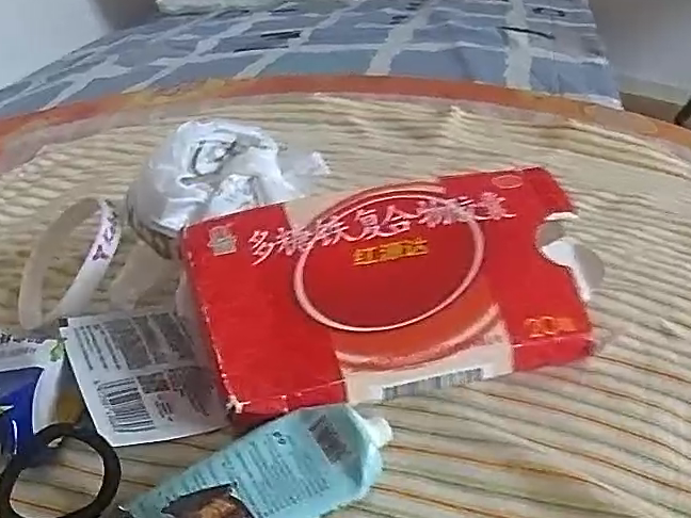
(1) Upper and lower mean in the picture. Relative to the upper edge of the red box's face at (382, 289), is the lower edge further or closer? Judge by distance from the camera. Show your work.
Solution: Normal (right, down, forward): [0.09, -0.54, -0.84]
Result: closer
